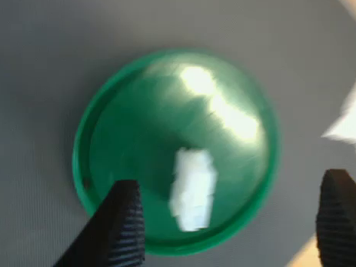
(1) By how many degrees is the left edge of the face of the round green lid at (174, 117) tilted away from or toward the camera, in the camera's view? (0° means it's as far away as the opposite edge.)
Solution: 9° toward.
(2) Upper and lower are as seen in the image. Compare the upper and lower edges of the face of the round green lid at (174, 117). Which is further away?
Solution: Lower.
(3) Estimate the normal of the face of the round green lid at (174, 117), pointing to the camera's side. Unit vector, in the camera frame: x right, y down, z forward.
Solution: [0.17, 0.30, -0.94]
